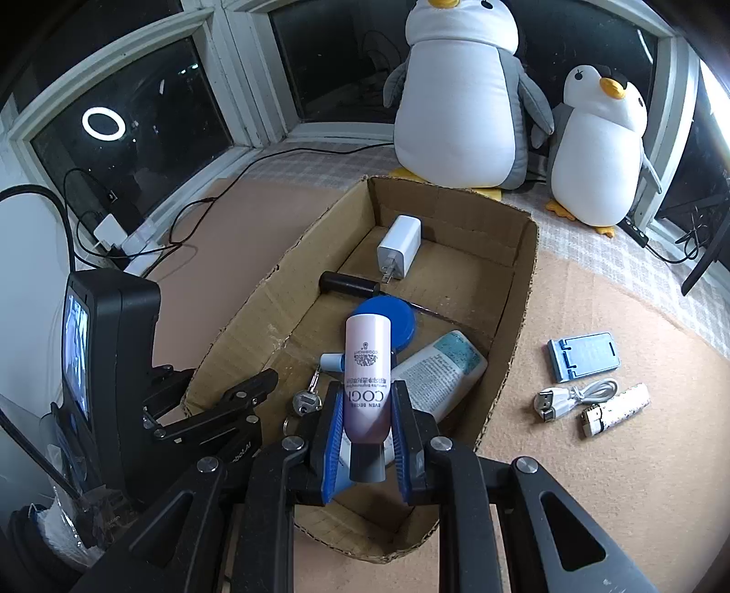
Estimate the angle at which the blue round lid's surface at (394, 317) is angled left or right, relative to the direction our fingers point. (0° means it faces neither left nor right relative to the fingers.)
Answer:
left by 11 degrees
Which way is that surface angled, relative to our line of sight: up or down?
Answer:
up
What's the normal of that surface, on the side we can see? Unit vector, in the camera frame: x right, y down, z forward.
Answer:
(-0.14, -0.55, -0.82)
